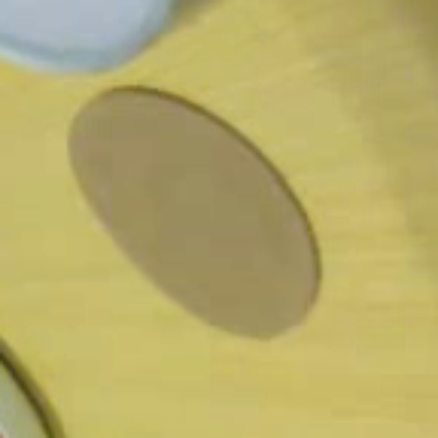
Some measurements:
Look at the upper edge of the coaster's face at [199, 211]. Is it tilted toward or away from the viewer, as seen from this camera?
toward
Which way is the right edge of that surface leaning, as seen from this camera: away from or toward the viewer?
toward
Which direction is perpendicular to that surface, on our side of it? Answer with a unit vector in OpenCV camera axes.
(-0.64, 0.56, -0.53)
